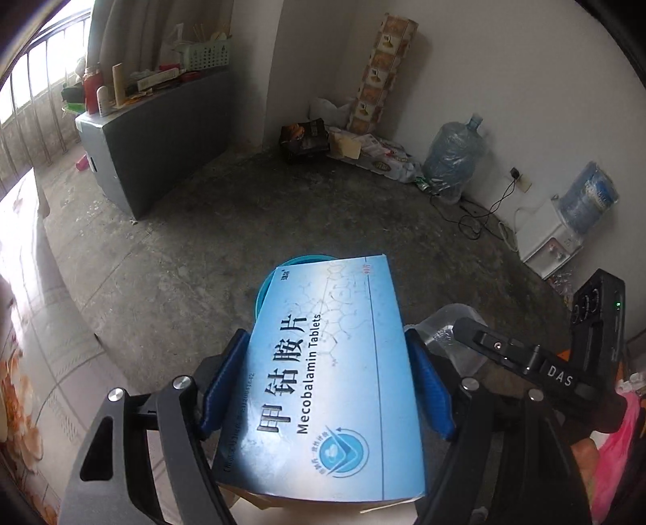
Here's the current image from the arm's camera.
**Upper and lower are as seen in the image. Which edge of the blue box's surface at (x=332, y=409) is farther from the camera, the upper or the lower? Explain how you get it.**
Normal (right, down, forward): x=-0.14, y=-0.86, z=-0.49
Result: upper

